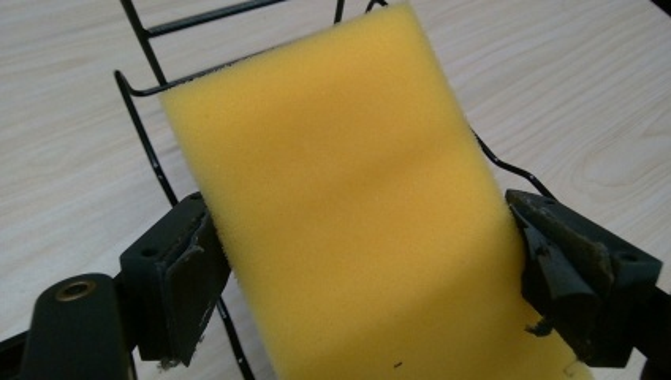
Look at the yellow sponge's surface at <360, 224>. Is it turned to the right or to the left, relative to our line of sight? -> Right.
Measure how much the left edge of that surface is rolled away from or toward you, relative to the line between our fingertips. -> Toward by 6°.
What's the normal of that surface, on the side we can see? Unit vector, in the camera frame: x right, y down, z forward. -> x=0.10, y=-0.07, z=-0.99
